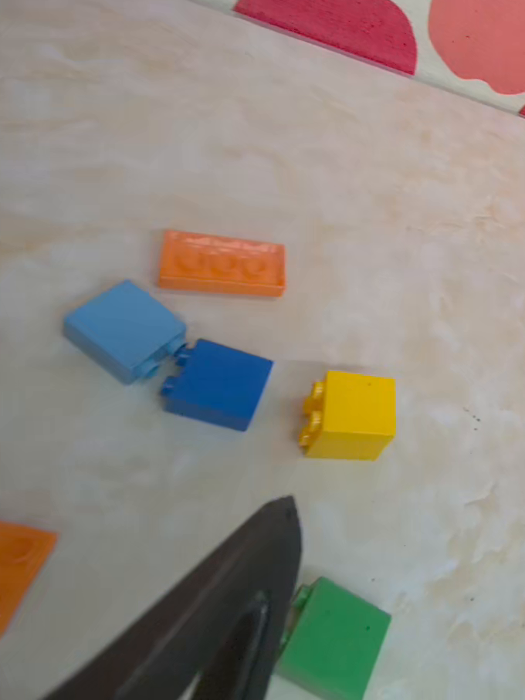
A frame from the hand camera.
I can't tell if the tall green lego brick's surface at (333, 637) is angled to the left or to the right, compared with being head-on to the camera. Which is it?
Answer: right
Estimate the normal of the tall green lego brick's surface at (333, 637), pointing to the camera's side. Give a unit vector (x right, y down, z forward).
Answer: (0.18, -0.44, -0.88)
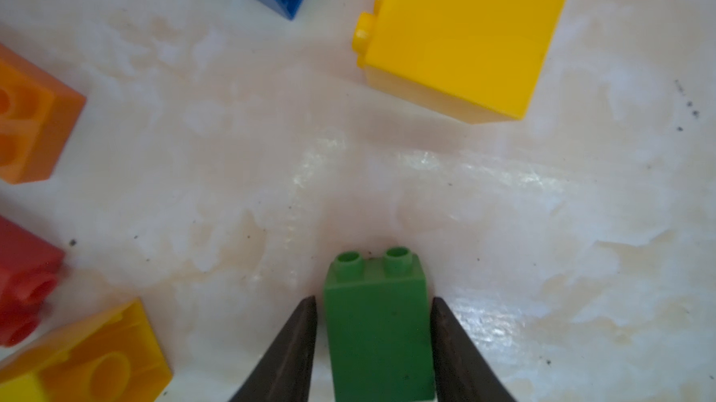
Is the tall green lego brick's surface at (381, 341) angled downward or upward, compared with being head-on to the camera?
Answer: down
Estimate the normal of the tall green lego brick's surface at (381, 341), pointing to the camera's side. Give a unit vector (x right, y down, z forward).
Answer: (-0.04, 0.20, -0.98)
